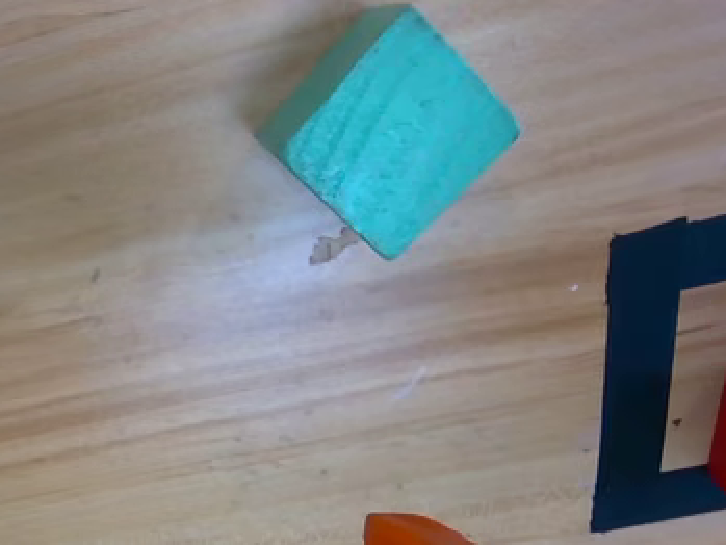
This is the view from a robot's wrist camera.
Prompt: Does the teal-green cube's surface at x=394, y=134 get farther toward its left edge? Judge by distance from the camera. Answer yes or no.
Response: no

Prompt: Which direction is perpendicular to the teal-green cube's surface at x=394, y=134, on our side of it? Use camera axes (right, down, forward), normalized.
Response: [0.23, 0.23, -0.94]

